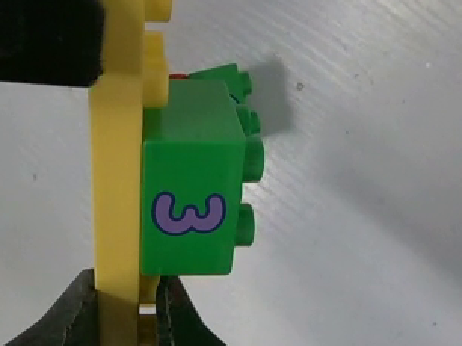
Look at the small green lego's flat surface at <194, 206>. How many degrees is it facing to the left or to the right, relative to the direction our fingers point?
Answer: 1 degree to the left
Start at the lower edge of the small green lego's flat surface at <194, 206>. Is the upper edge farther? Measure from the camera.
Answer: No
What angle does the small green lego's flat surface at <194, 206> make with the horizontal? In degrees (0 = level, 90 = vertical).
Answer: 28 degrees
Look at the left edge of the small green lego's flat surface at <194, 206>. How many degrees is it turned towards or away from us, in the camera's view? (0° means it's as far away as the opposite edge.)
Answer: 2 degrees towards us
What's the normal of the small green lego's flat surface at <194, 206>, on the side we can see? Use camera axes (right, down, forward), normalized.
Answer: [0.09, 0.40, -0.91]
